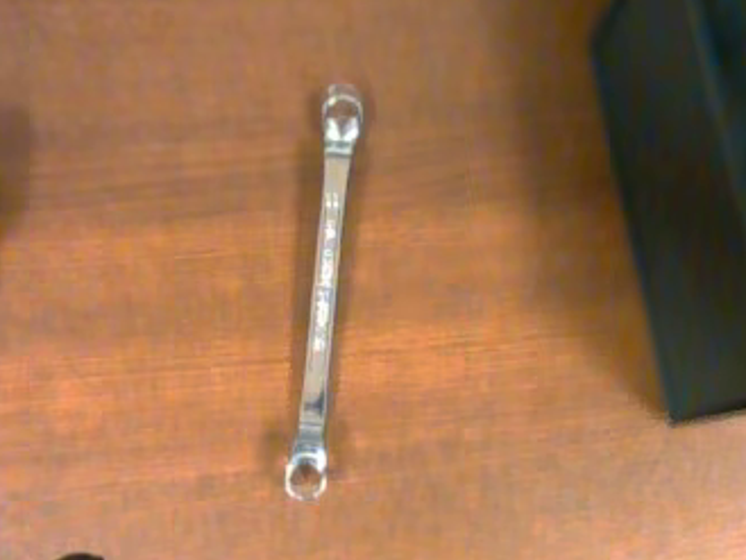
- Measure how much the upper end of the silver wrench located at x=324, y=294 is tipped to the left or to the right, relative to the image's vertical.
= right by 5°
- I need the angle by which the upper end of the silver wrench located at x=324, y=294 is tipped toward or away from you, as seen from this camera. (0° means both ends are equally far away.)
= away by 12°
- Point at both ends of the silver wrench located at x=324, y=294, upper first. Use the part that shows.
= x=344, y=84 and x=304, y=500
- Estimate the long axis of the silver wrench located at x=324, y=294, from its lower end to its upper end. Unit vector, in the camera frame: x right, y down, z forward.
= x=0.08, y=-0.97, z=0.22
